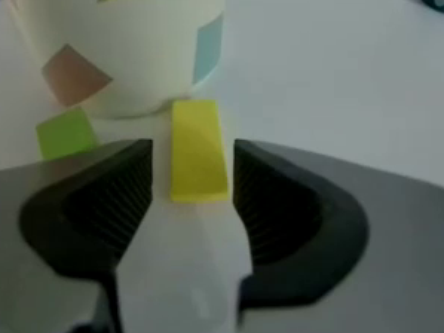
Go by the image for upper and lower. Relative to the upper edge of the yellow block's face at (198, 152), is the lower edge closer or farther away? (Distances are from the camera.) closer
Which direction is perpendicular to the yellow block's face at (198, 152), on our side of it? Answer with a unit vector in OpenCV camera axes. x=0.05, y=-0.37, z=-0.93
